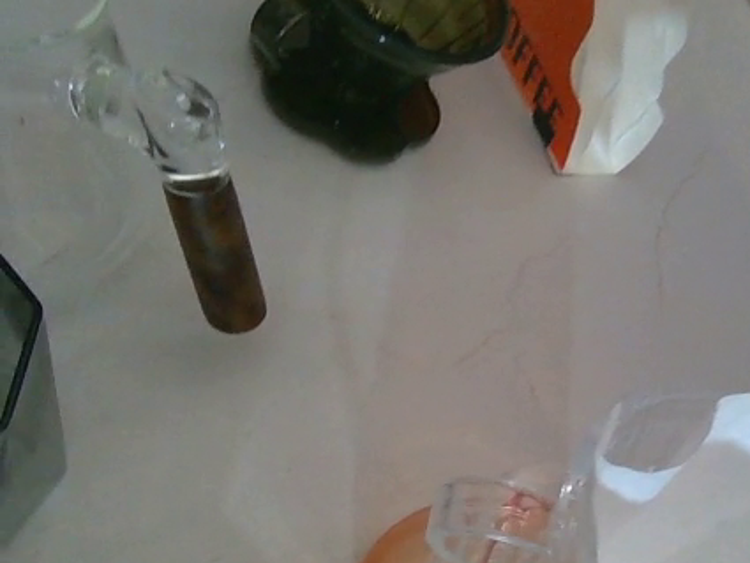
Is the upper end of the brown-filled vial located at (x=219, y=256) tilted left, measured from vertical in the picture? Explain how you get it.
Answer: Ends: upper (x=192, y=176); lower (x=244, y=331)
Result: yes
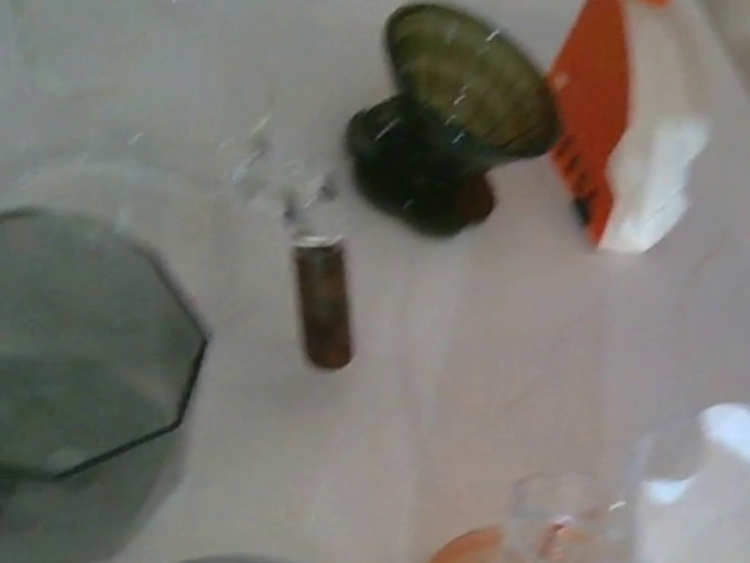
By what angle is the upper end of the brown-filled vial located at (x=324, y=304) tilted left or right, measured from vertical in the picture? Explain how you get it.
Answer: Ends: upper (x=316, y=237); lower (x=331, y=368)
Result: 7 deg left
